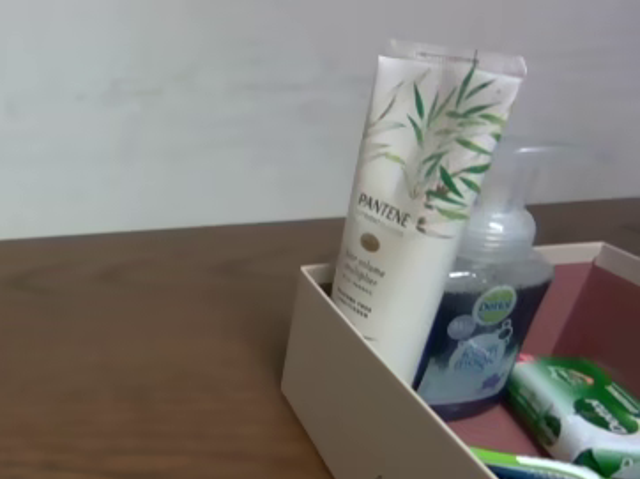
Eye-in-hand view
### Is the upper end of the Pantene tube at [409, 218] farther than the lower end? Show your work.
Ends: upper [451, 40]; lower [371, 374]
Axis, lower to upper (right, down, forward): (0.13, -0.95, -0.28)
Result: No

